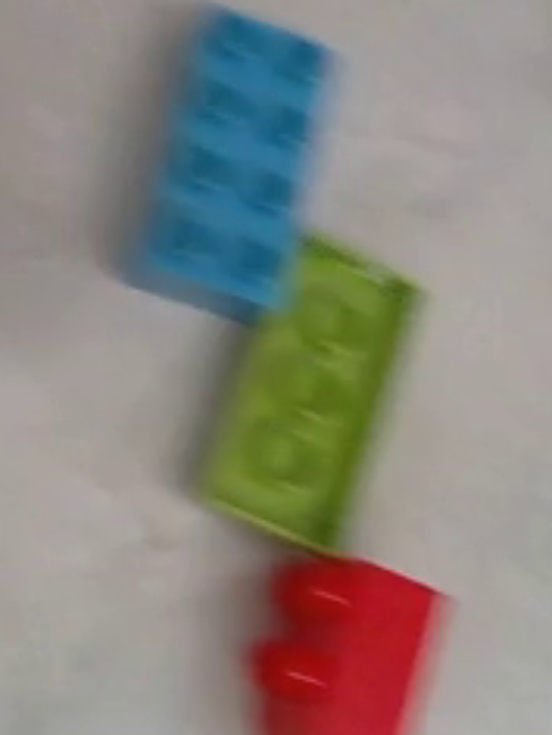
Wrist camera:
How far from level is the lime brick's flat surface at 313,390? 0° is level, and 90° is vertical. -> 2 degrees
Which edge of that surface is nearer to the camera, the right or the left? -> left
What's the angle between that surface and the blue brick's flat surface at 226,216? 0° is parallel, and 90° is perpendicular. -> 3 degrees
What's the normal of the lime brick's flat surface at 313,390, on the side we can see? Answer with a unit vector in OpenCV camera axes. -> x=0.33, y=-0.14, z=-0.93
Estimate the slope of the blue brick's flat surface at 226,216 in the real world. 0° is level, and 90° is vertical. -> 1 degree
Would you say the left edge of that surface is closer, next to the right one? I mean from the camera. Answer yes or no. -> yes
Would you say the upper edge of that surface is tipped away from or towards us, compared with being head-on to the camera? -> away
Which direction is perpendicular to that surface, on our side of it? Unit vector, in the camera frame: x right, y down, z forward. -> x=0.37, y=-0.16, z=-0.91
